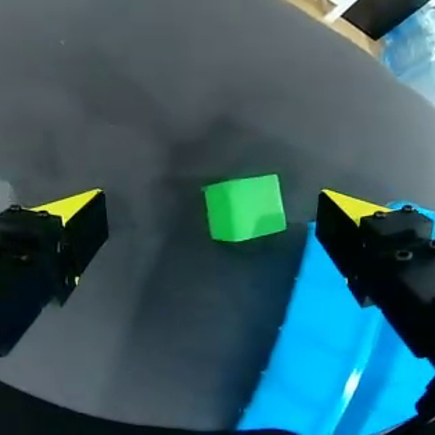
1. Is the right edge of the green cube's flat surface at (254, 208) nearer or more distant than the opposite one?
More distant
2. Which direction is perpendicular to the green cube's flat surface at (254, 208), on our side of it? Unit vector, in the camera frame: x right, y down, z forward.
[0.35, 0.06, -0.94]
